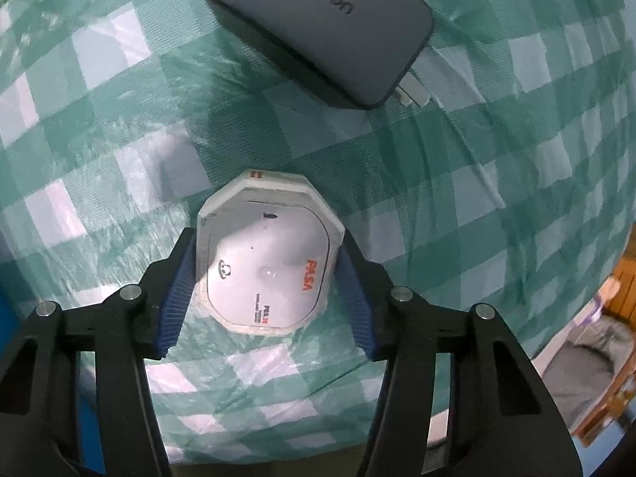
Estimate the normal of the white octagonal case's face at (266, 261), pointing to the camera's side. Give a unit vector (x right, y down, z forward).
[0.18, 0.38, -0.91]
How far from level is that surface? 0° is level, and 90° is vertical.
3 degrees
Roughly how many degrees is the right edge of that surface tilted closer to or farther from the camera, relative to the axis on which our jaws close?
1 degree farther
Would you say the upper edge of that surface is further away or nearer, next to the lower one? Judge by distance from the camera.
Nearer
